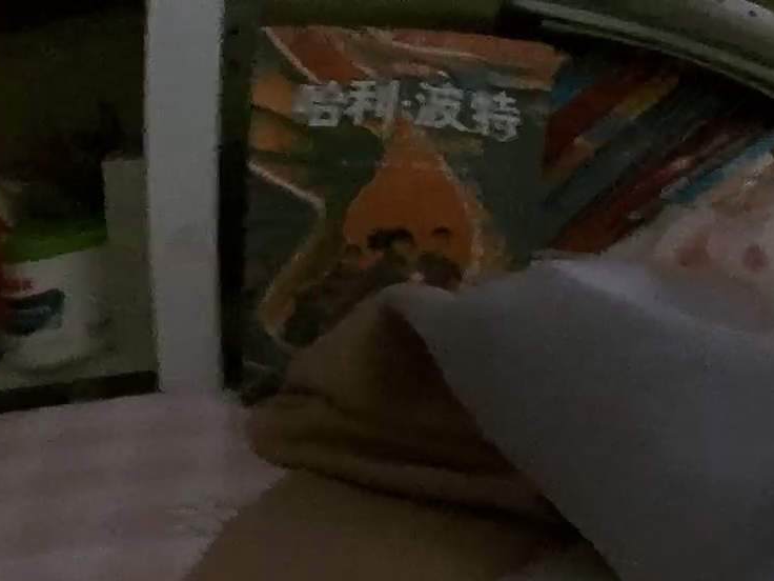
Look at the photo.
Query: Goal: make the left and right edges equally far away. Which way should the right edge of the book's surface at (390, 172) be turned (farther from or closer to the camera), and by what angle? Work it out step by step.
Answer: Normal (right, down, forward): (-0.05, 0.02, -1.00)
Result: Turn it farther from the camera by 3 degrees
